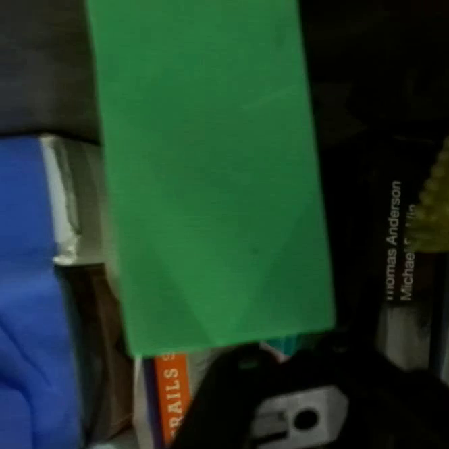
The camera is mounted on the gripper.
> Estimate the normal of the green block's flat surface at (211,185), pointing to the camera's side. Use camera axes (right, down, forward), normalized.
x=-0.16, y=-0.04, z=-0.99
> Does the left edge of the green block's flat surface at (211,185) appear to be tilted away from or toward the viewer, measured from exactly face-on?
Away from the viewer.
